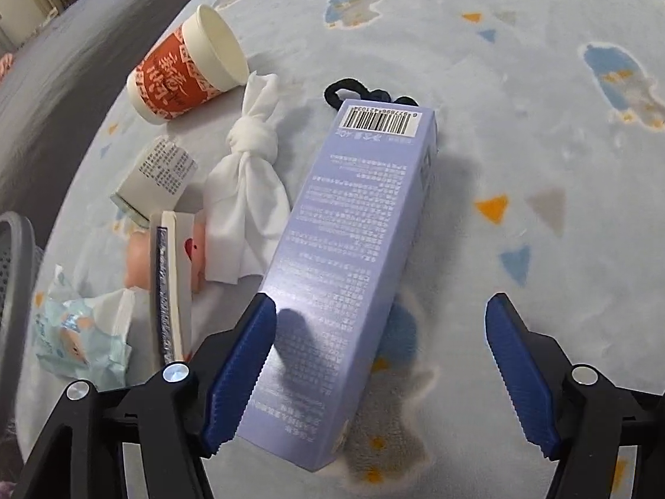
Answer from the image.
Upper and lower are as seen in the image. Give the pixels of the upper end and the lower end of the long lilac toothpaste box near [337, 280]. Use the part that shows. [390, 96] and [288, 464]
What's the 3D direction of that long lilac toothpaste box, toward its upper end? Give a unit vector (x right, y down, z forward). x=0.27, y=-0.92, z=0.29
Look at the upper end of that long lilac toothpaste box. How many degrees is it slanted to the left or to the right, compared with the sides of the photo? 16° right
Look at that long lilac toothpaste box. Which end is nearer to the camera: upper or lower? Lower
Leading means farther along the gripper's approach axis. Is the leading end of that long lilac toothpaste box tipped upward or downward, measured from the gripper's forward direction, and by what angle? 50° up
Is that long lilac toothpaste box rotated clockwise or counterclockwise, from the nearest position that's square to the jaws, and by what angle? 17° CW
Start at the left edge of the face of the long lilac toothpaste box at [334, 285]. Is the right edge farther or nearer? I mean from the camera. Nearer
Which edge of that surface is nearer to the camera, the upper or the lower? Lower
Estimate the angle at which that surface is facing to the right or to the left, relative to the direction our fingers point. 14° left
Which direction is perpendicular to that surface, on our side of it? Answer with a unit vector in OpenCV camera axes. x=-0.29, y=-0.37, z=-0.88
